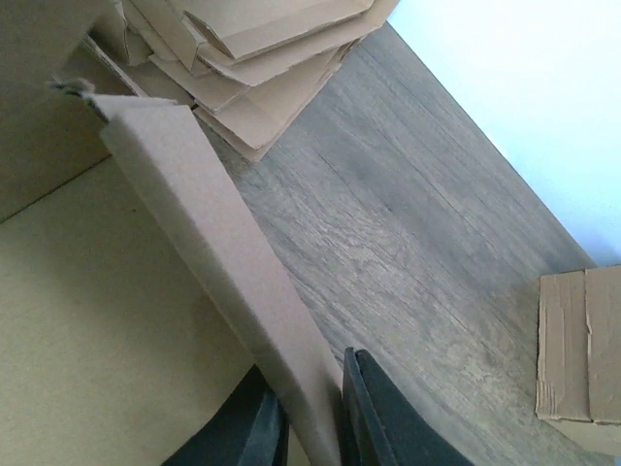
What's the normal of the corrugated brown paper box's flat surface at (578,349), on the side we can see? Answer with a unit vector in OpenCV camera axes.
[-0.74, -0.58, -0.35]

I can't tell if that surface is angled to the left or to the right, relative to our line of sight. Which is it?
Left.

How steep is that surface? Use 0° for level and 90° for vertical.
87 degrees.

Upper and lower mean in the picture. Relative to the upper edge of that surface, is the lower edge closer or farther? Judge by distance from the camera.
Closer.

